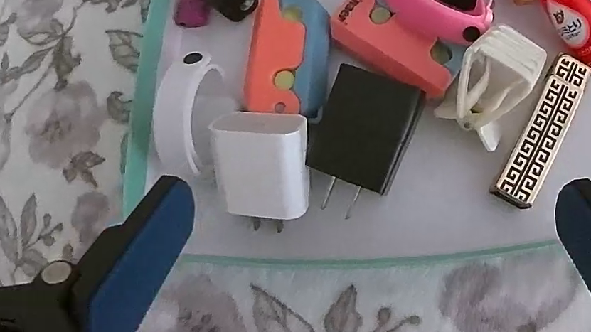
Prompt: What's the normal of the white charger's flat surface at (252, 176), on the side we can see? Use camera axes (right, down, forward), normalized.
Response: [-0.19, 0.41, -0.89]

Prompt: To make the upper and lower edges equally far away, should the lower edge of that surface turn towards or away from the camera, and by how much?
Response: turn it towards the camera by 27 degrees

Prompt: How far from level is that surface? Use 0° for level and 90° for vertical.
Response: 35 degrees

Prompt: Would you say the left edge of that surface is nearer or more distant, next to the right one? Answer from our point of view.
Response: more distant

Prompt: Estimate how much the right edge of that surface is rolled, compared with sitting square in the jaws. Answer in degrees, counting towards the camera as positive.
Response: 2

